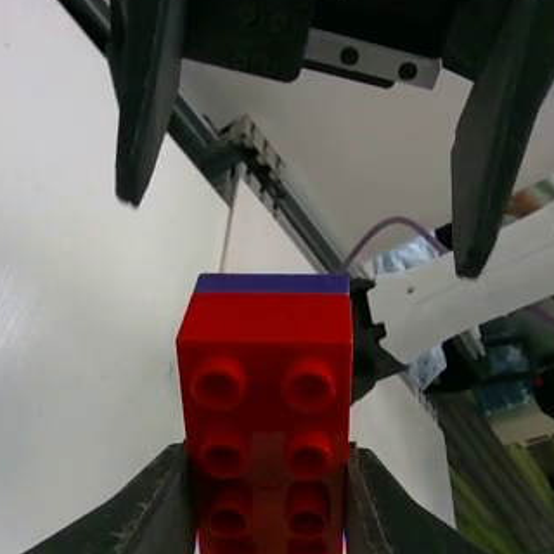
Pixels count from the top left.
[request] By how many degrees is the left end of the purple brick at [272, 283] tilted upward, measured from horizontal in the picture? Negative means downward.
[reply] 0
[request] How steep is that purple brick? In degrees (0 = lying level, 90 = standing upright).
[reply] 55°
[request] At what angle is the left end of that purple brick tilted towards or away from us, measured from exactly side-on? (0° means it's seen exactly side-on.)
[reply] away by 1°
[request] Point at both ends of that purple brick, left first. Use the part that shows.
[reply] [194, 282] and [348, 283]
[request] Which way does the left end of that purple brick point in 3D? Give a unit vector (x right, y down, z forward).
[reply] x=-1.00, y=-0.01, z=0.01
